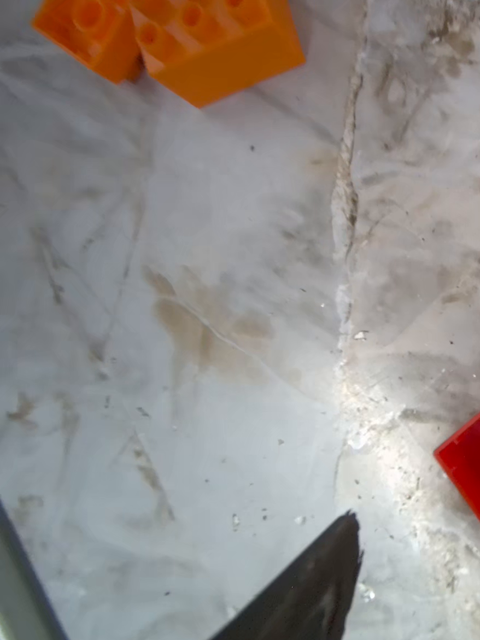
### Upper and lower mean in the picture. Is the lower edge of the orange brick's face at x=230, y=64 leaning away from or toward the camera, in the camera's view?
away

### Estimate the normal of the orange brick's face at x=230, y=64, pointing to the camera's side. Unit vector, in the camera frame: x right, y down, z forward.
[0.20, 0.93, -0.30]

